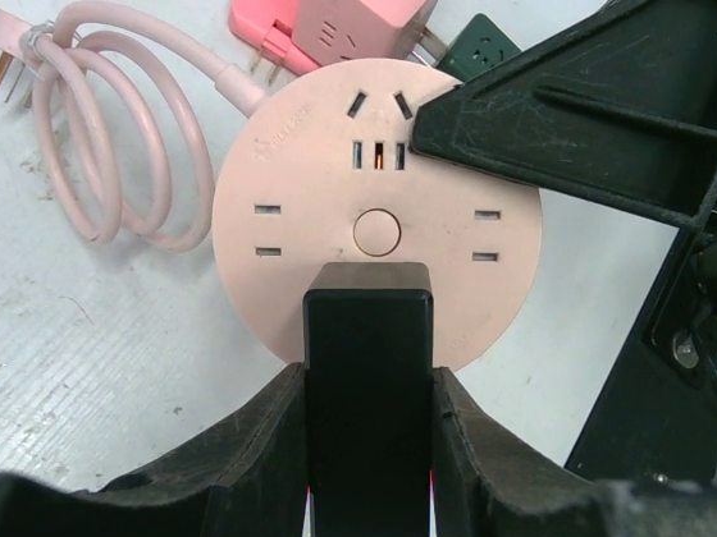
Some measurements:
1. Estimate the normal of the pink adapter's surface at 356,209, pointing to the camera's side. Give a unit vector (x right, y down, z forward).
[-0.08, 0.10, -0.99]
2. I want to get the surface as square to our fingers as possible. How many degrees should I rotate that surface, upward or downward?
Turn it down by 40°.
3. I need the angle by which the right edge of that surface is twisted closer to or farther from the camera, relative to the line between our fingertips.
Closer by 1°.
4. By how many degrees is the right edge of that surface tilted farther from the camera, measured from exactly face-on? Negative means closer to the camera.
-5
